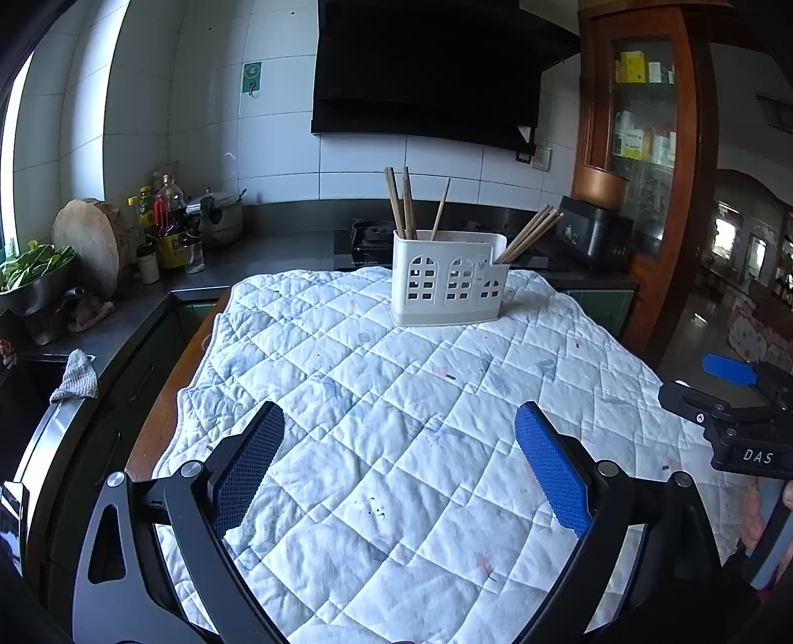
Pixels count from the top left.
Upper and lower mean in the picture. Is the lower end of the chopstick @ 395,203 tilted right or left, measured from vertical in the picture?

right

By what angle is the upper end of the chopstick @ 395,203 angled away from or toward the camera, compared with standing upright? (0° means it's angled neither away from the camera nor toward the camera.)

4° toward

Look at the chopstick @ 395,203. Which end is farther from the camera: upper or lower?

lower

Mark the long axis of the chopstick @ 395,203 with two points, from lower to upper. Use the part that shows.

402,238 and 387,167

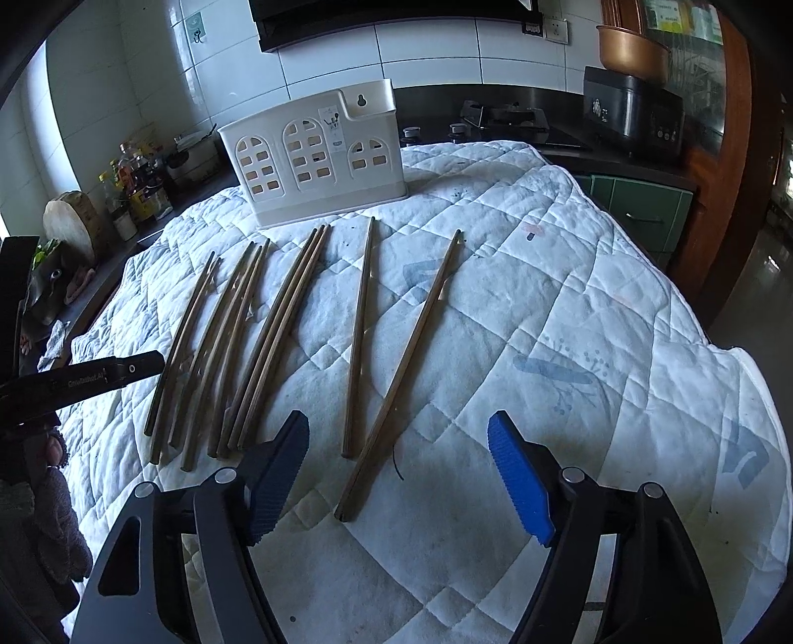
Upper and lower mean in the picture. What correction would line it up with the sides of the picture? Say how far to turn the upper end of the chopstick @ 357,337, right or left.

turn it 6° left

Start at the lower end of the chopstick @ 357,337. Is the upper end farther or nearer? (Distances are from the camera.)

farther

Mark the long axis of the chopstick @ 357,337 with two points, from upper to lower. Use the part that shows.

372,217 and 346,458

